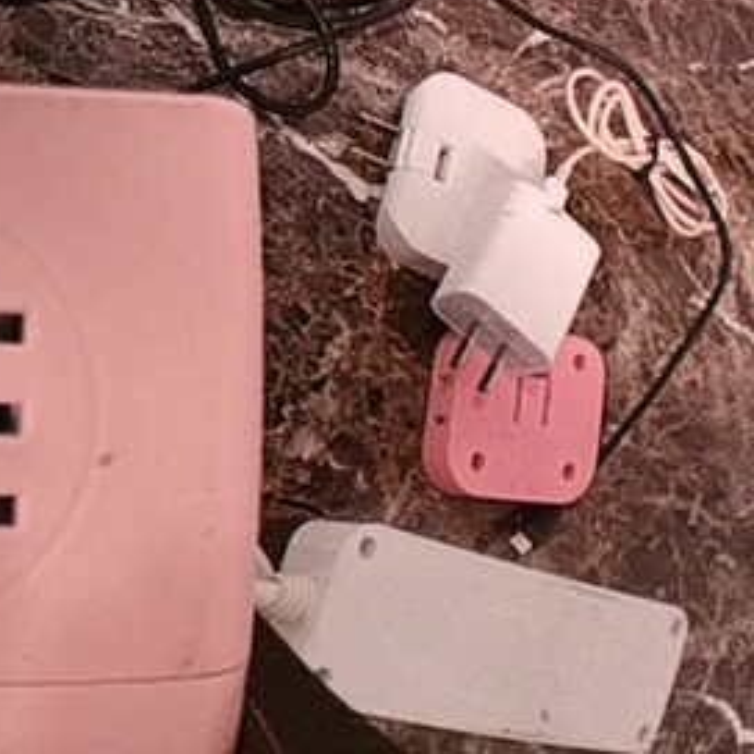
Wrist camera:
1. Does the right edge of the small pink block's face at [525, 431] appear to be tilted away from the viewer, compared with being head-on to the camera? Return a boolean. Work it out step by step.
Normal (right, down, forward): [0.50, -0.06, -0.86]
Result: True
